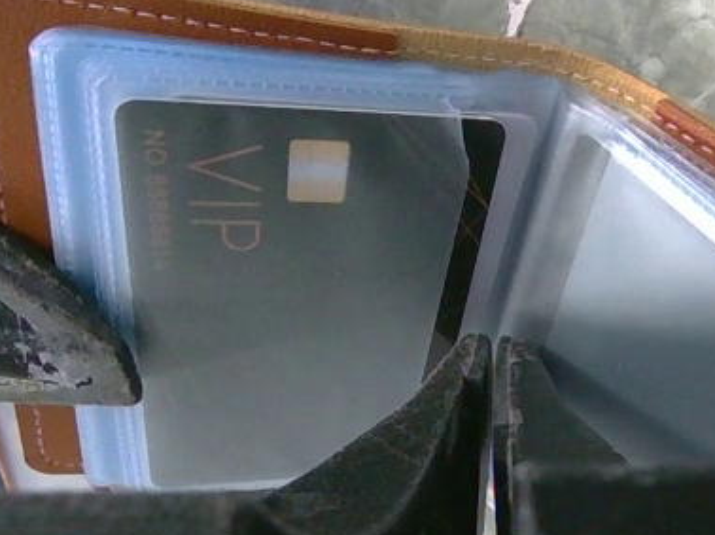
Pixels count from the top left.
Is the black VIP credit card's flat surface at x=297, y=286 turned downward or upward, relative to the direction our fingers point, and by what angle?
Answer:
Upward by 11 deg
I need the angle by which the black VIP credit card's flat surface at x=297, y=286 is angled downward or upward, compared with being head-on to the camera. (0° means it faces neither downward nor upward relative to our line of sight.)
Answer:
Downward by 40 deg
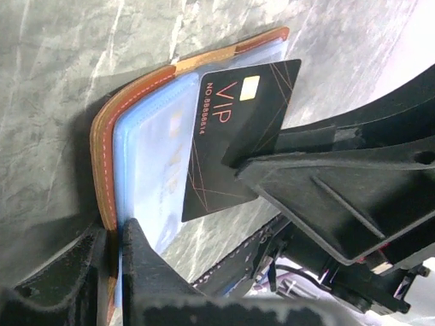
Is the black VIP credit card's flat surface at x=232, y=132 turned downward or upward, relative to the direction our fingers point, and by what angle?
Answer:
Upward by 13 deg
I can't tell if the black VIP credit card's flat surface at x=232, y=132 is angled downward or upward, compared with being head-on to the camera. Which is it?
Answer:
Downward
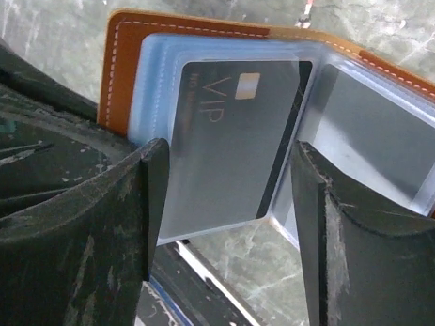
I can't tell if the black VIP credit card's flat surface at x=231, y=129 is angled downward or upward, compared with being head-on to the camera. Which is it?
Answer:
Downward
